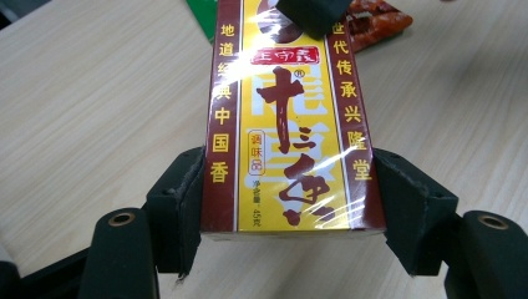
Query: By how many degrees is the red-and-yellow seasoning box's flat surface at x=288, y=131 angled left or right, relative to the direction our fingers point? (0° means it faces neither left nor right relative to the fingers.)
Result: 0 degrees
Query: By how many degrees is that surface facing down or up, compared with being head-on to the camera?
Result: up by 26 degrees
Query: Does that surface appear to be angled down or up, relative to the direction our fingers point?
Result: up
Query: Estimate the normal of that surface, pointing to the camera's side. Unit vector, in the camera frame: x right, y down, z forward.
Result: (0.00, -0.37, -0.93)
